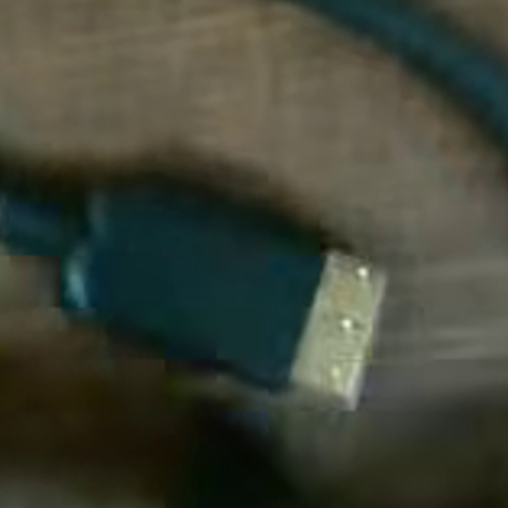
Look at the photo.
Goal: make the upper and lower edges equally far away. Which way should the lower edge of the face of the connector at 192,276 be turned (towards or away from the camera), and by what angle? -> turn it 9 deg towards the camera
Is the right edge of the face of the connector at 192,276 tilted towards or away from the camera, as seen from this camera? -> away from the camera
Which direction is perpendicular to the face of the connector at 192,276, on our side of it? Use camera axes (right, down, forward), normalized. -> [0.20, 0.14, -0.97]
